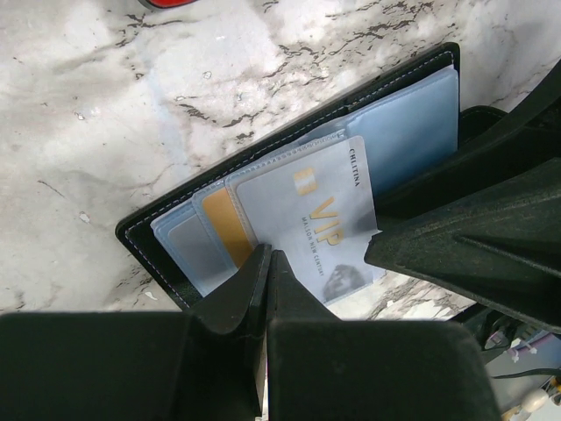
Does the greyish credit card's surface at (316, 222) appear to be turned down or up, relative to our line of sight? Down.
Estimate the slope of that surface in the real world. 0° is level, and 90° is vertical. 5 degrees.
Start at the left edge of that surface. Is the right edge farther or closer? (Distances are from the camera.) Farther.
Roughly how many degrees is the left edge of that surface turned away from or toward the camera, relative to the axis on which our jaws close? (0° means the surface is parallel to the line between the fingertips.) Toward the camera by 23 degrees.
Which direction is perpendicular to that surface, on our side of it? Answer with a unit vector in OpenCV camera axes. x=0.38, y=0.44, z=-0.81
